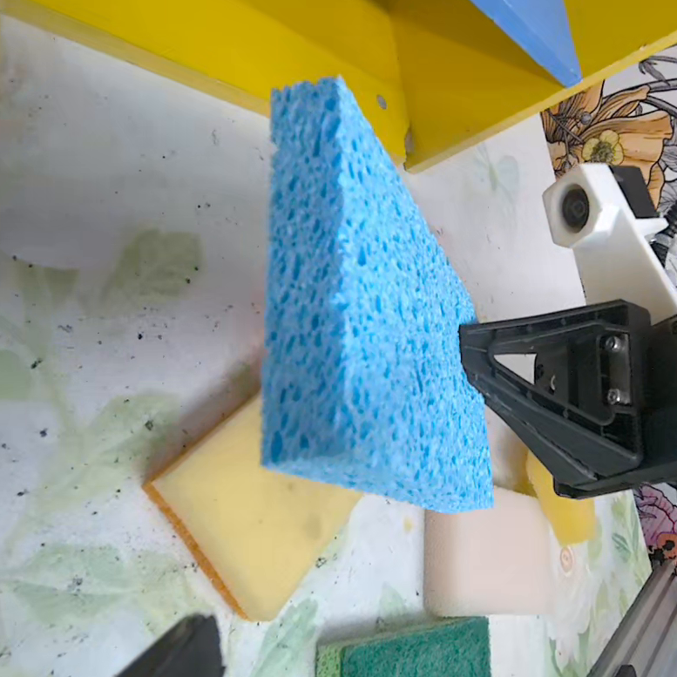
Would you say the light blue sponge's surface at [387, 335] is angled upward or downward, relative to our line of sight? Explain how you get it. Normal (right, down, forward): (0.91, -0.14, -0.39)
Result: Up
